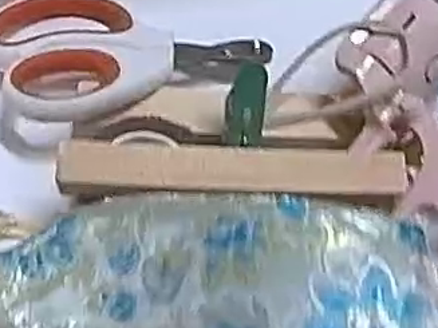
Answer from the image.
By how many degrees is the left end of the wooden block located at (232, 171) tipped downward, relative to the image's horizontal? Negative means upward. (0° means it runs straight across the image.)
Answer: -3
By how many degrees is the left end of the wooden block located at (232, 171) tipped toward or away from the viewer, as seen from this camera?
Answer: 5° toward the viewer
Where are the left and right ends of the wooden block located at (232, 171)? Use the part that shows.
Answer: (57, 159) and (408, 178)
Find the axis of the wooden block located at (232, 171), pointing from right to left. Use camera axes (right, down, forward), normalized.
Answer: x=-1.00, y=-0.06, z=-0.07
